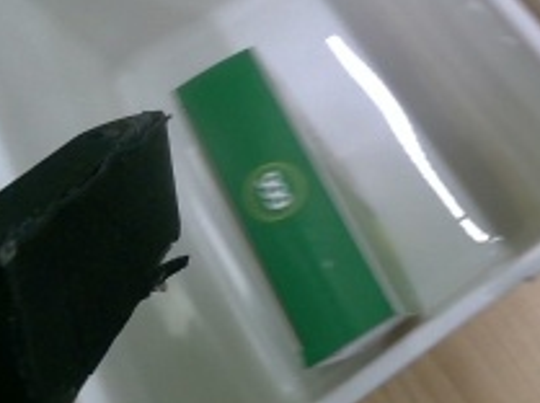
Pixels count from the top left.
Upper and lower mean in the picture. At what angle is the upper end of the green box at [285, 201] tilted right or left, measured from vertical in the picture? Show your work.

Ends: upper [215, 64]; lower [359, 341]
Result: 27 degrees left.

